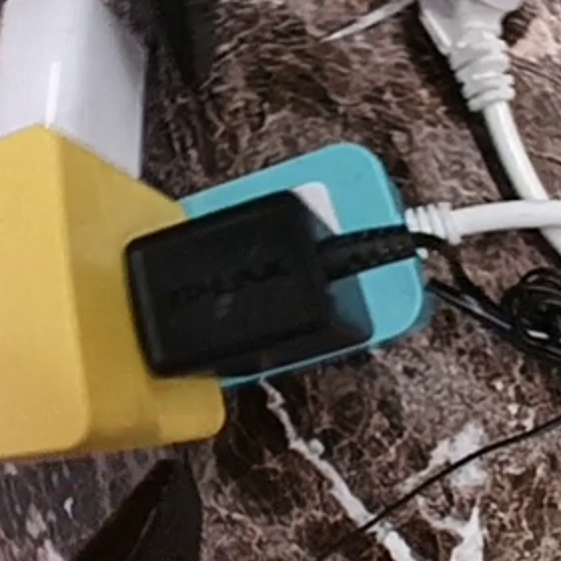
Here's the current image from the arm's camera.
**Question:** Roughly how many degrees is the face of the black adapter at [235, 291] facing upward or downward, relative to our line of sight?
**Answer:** upward by 6 deg

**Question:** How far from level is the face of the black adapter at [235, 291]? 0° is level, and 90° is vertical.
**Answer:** 3 deg

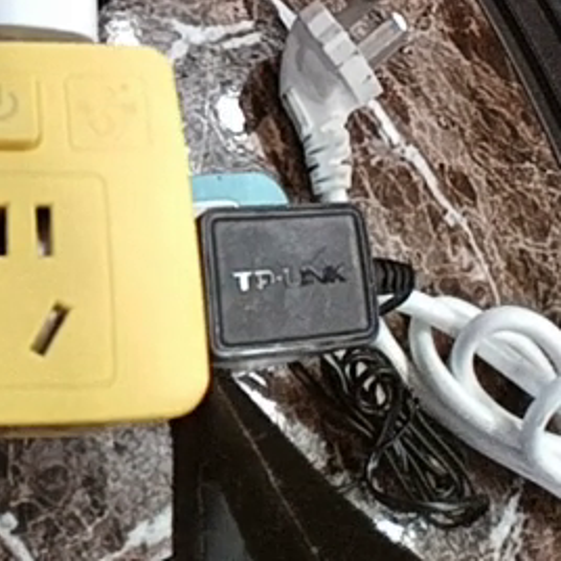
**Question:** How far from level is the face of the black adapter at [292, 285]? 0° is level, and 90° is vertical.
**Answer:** 1 deg

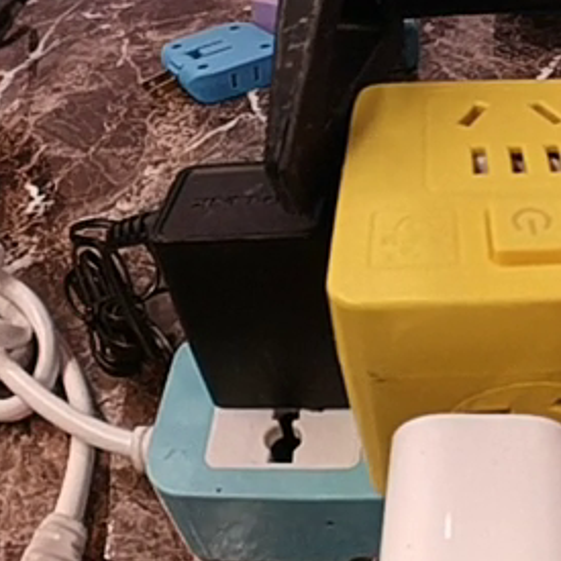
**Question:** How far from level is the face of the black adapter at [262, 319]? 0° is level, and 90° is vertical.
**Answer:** 89 deg

